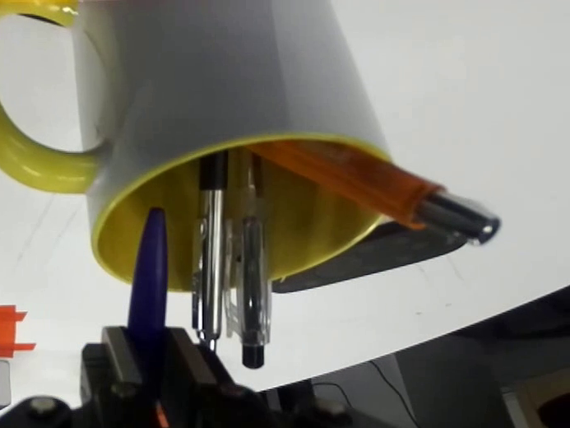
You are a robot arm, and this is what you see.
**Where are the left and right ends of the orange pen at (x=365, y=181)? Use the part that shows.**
(x=254, y=138) and (x=495, y=232)

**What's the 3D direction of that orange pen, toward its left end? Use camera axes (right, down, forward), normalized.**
x=-0.78, y=-0.43, z=0.46

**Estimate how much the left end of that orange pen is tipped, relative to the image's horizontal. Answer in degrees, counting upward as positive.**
21

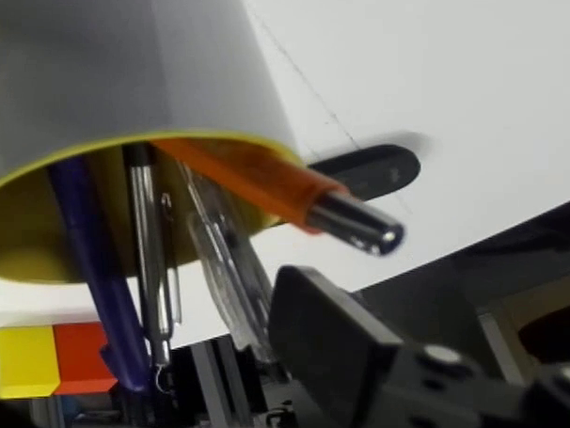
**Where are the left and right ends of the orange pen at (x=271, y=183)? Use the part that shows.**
(x=158, y=132) and (x=401, y=241)

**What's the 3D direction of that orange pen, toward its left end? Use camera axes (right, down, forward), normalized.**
x=-0.78, y=-0.42, z=0.46

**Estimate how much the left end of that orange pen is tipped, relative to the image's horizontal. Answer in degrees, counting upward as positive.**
24

